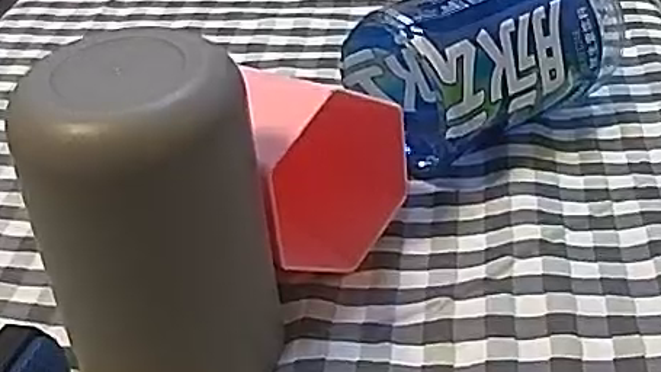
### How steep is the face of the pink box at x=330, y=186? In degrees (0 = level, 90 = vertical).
84°

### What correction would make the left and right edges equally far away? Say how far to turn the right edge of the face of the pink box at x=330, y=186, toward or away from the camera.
Turn it toward the camera by 45°

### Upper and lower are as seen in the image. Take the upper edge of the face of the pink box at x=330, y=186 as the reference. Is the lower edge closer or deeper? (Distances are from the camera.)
Deeper

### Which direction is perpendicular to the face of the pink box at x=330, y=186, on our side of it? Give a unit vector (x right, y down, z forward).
(0.67, 0.28, -0.68)

